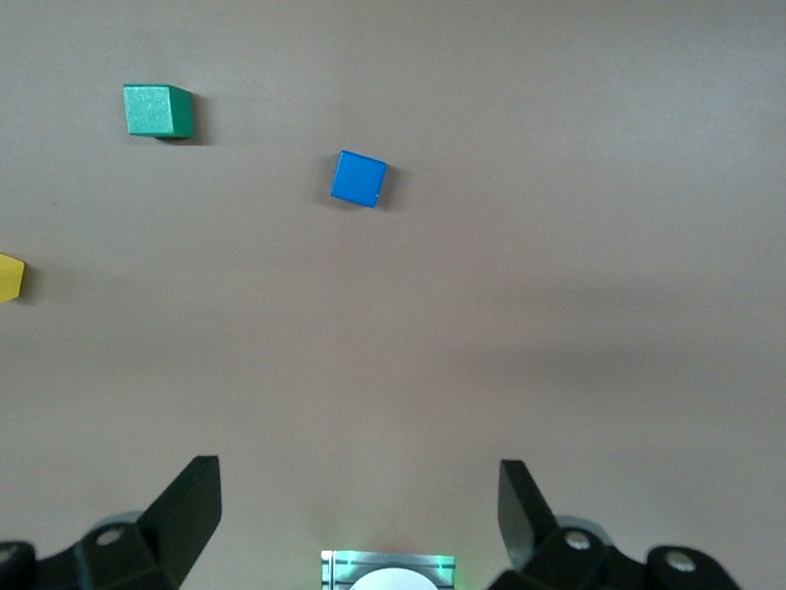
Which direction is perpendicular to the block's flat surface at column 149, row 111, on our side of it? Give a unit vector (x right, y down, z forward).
(-0.01, 0.26, -0.97)
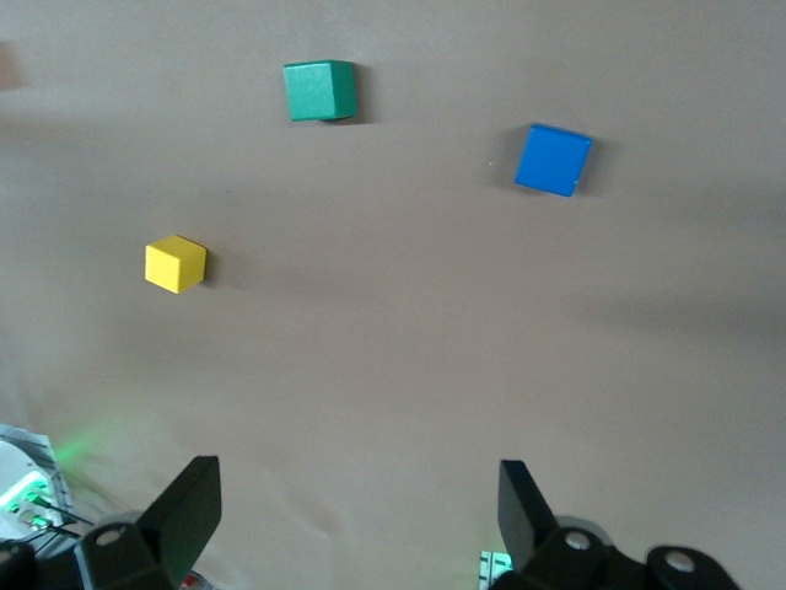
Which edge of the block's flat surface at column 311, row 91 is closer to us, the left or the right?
The right edge
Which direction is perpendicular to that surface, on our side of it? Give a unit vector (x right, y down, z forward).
(-0.31, 0.38, -0.87)
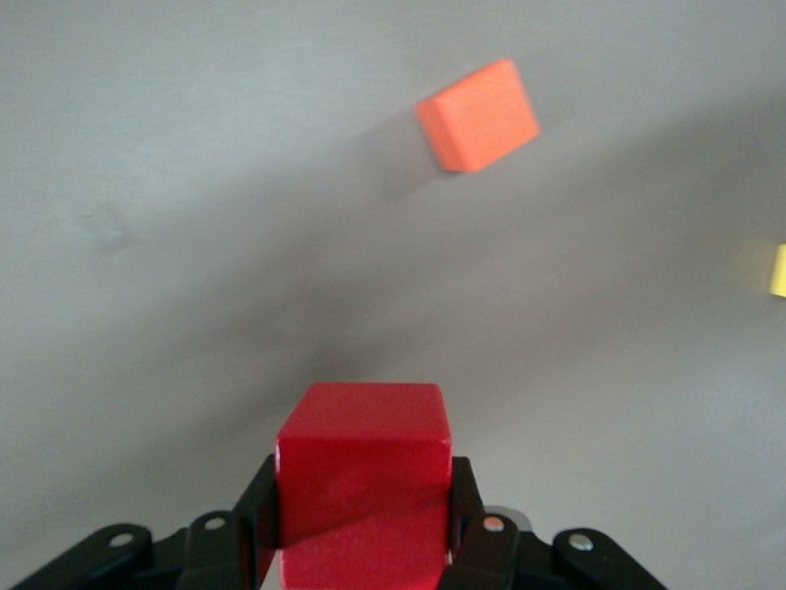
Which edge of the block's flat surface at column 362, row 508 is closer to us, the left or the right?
The right edge
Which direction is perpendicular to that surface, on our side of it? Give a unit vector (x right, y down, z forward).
(-0.07, 0.07, -1.00)
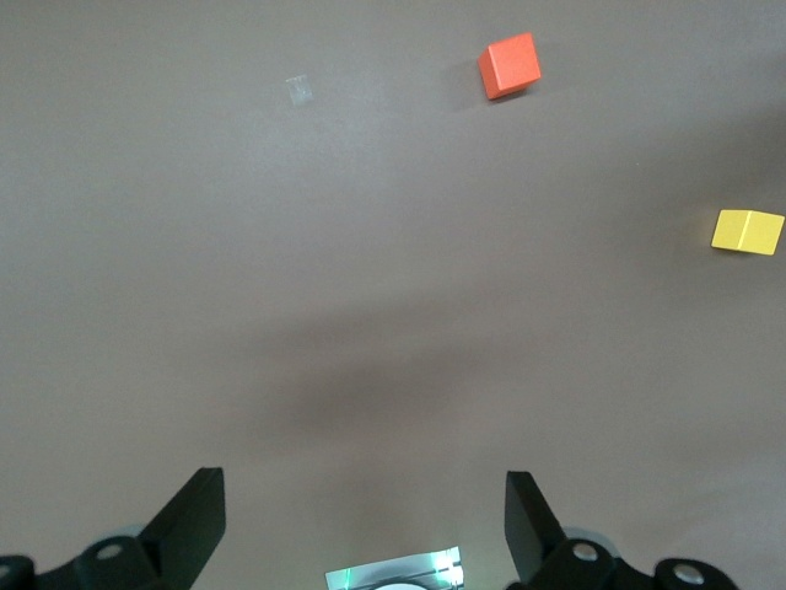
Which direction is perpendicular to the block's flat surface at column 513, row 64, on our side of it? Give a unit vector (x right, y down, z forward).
(0.05, 0.15, -0.99)
